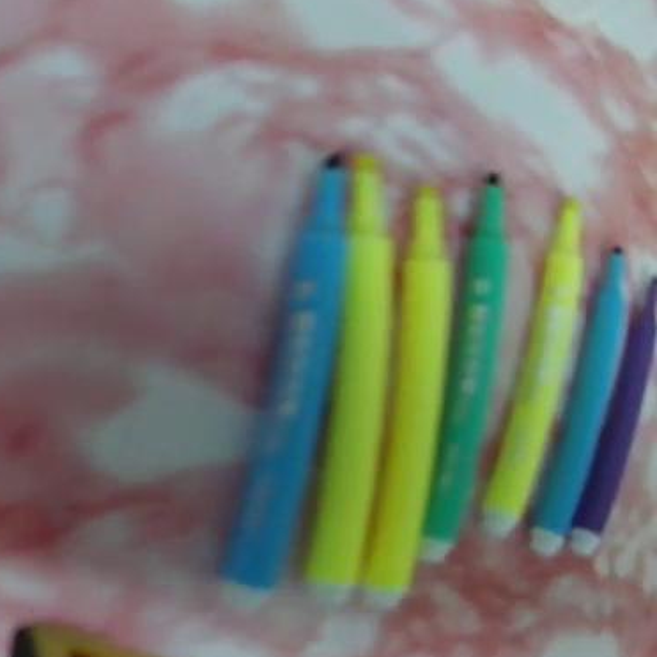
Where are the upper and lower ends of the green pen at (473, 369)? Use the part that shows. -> (487, 173) and (432, 561)
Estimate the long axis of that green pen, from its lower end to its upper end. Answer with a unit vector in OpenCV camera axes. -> [0.18, -0.94, 0.27]
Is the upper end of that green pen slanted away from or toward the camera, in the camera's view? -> away
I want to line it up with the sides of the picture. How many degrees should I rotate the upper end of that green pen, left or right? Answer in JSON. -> {"turn": "left", "degrees": 8}
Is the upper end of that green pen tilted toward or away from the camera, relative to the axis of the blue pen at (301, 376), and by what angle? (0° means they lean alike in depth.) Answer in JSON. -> {"direction": "away", "degrees": 4}
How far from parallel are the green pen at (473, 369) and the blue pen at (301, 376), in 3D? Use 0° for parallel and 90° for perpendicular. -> 4°
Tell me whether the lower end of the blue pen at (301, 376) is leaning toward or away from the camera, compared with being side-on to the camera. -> toward
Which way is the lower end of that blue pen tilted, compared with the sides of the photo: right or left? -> left
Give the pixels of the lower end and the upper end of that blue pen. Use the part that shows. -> (243, 592) and (333, 153)
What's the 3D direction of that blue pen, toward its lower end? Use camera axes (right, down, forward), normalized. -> [-0.17, 0.96, -0.21]
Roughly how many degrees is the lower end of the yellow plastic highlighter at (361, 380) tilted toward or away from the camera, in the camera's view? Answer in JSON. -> {"direction": "toward", "degrees": 7}
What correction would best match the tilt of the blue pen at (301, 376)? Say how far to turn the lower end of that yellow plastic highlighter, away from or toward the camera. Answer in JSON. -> {"turn": "toward", "degrees": 3}
